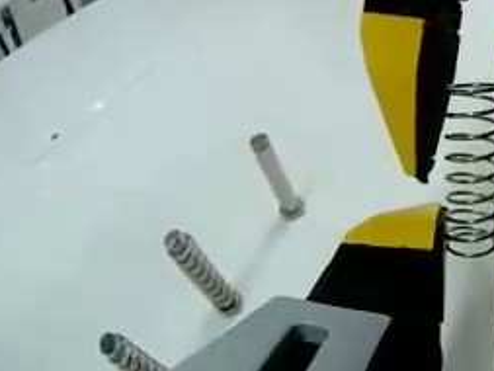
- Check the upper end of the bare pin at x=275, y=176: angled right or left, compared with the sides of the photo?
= left
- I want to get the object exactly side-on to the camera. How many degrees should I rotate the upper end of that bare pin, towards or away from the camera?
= turn it away from the camera by 41°
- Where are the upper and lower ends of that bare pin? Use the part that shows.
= x=256, y=134 and x=297, y=217
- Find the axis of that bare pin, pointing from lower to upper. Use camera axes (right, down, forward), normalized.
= [-0.37, -0.68, -0.64]
